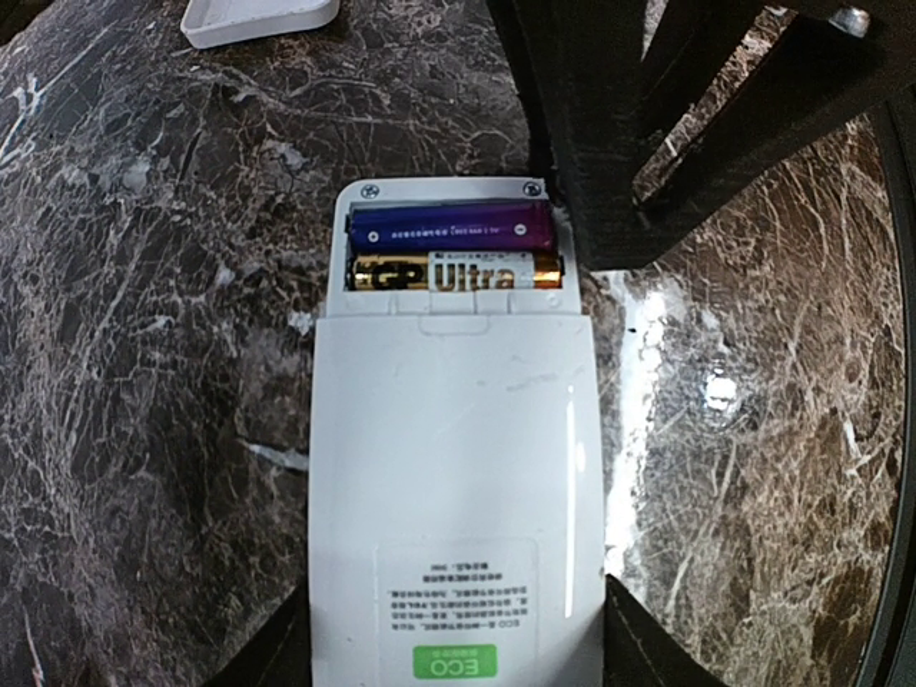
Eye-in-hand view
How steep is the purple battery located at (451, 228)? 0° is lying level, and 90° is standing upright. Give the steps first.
Ends: right (553, 227); left (350, 232)
Axis, left to right (right, down, forward): [1.00, -0.02, -0.02]
Up: [0.01, -0.23, -0.97]
Result: 2 degrees
